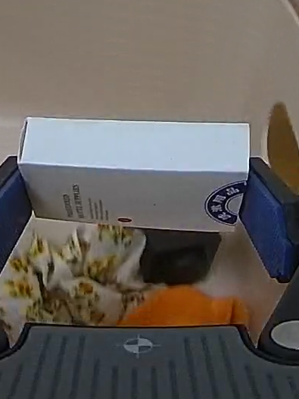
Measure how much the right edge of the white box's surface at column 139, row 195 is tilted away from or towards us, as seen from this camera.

3° towards

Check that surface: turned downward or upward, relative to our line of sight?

down

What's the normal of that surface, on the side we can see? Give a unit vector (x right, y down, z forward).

[-0.03, 0.75, -0.66]

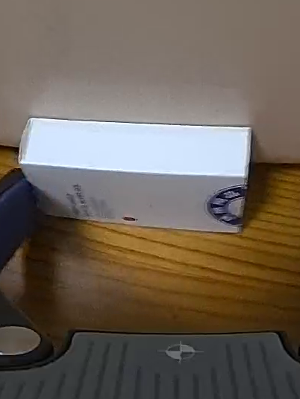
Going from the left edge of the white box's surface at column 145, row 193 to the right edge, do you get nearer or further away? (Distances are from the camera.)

nearer

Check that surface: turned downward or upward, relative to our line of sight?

down

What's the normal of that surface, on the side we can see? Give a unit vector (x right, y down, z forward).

[-0.12, 0.85, -0.52]

